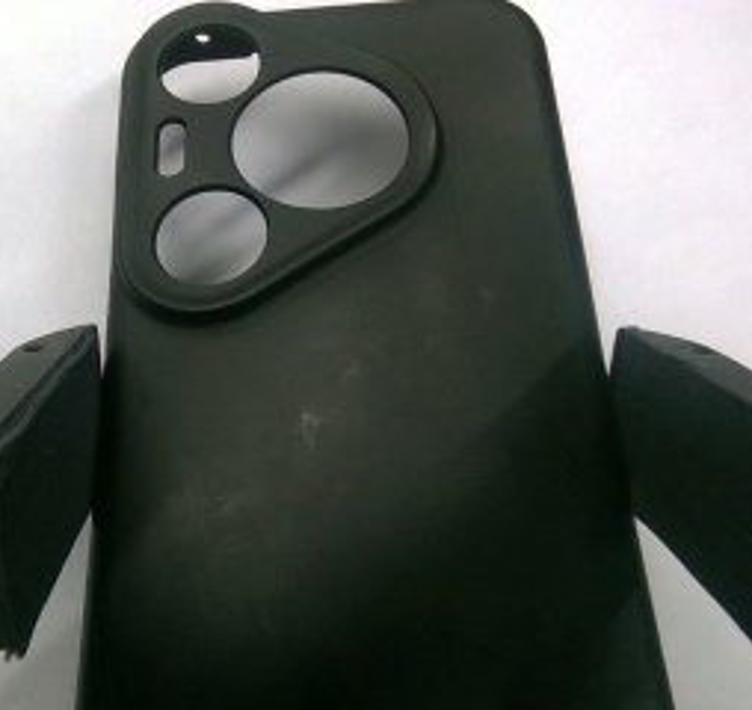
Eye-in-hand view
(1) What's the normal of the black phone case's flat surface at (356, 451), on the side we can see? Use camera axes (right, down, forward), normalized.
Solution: x=0.08, y=-0.29, z=-0.95
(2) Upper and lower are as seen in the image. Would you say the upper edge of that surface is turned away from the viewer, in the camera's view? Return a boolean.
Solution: true
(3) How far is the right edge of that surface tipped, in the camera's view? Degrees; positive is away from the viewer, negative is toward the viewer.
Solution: 3
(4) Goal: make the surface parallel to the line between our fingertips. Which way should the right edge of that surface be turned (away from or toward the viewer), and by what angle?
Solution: turn it away from the viewer by 3°
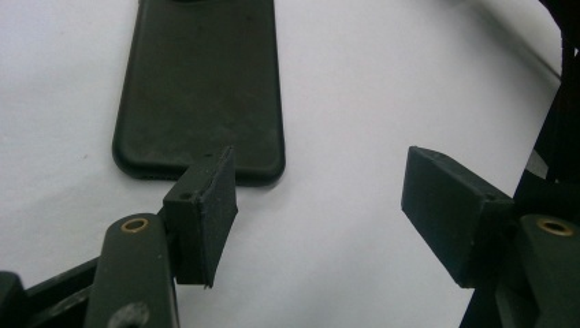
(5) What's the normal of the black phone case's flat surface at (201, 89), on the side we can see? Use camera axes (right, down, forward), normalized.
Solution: x=0.37, y=-0.37, z=-0.85
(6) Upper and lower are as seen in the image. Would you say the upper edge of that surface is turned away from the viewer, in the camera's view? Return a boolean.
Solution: true
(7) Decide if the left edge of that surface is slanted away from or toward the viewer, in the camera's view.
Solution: toward the viewer
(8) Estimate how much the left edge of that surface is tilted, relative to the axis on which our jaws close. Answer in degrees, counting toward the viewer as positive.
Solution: 22
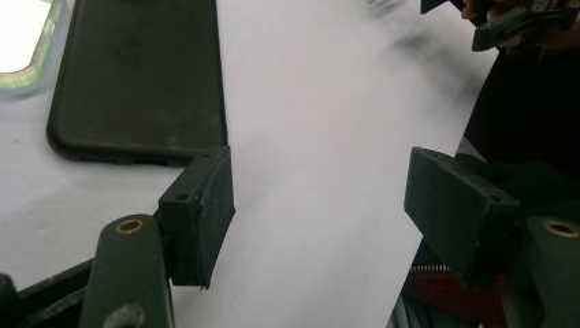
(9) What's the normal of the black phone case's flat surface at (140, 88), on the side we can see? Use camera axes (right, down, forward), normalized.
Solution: x=0.44, y=-0.43, z=-0.79
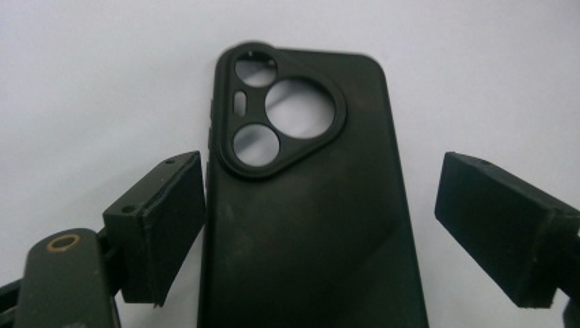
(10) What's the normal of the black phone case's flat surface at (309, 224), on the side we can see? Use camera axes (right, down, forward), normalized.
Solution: x=0.12, y=-0.36, z=-0.93
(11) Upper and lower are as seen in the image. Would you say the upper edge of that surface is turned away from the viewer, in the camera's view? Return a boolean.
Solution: true
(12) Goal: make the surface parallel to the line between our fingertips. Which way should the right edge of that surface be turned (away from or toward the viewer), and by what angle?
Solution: turn it toward the viewer by 7°
